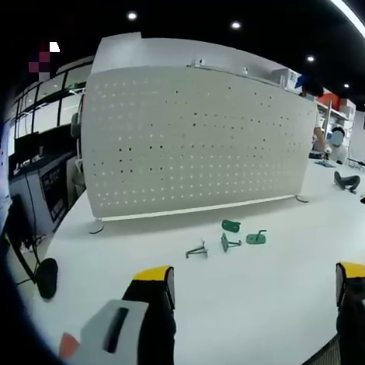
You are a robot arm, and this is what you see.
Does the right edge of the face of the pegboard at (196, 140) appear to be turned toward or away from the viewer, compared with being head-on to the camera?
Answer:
Away.
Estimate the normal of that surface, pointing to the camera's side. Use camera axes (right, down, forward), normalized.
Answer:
(0.14, 0.34, -0.93)
